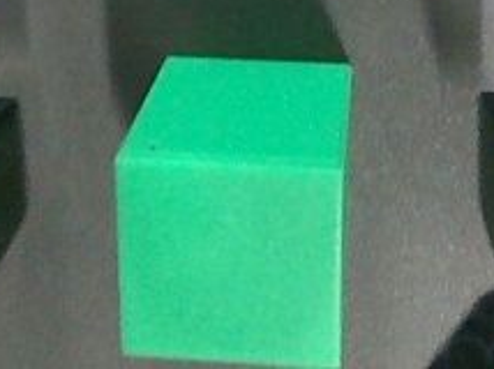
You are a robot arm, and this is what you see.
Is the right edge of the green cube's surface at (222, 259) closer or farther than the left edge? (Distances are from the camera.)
Closer
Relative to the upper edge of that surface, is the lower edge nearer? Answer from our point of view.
No
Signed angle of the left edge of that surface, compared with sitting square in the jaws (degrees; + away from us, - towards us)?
4
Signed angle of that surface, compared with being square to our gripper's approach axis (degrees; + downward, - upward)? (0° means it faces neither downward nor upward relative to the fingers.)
5
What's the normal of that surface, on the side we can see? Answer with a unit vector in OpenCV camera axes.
(-0.13, 0.52, -0.84)
